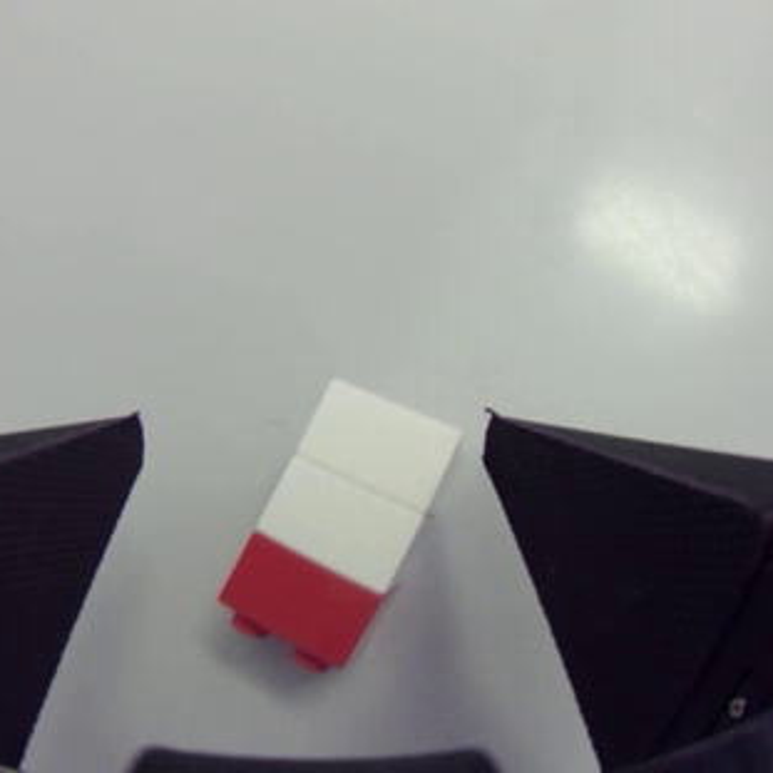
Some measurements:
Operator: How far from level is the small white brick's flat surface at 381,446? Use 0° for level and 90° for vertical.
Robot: 0 degrees
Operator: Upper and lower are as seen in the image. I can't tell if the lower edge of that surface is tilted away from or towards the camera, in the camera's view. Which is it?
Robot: towards
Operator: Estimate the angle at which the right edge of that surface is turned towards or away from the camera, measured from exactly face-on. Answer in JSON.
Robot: {"direction": "towards", "degrees": 8}
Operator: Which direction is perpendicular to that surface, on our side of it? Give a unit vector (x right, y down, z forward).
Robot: [-0.13, -0.25, -0.96]
